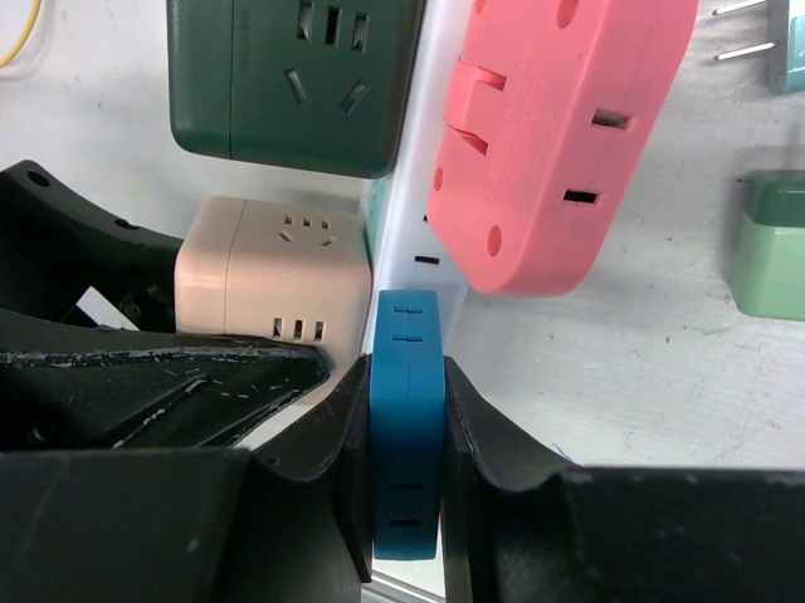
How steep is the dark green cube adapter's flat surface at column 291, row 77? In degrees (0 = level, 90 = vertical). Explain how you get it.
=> Normal (right, down, forward): (0.02, 0.34, -0.94)
Up: (-0.40, 0.36, -0.84)
Result: 25°.
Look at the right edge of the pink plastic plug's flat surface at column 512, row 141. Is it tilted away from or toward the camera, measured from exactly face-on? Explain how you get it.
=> Normal (right, down, forward): (-0.93, -0.05, -0.37)
Result: Toward the camera.
